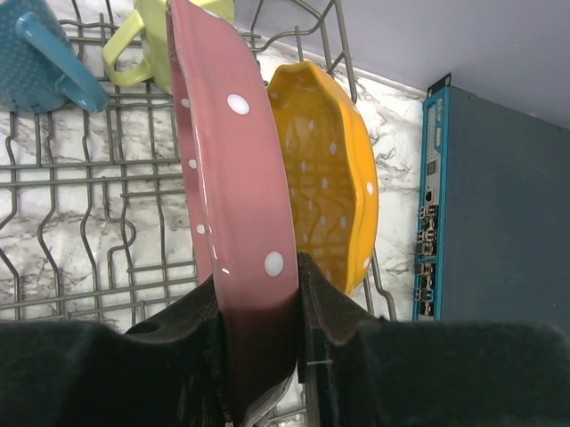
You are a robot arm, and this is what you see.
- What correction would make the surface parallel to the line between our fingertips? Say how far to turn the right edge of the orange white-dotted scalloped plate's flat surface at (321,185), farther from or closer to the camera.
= Turn it farther from the camera by 69 deg
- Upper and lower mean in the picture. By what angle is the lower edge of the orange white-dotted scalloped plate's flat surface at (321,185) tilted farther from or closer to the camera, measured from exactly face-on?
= Farther by 5 deg
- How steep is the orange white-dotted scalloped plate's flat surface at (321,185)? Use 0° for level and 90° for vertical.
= 89 deg
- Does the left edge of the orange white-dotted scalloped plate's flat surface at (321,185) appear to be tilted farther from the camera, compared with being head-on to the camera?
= Yes
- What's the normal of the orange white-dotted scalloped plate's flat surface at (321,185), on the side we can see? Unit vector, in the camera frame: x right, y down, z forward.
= (-0.94, 0.07, -0.34)
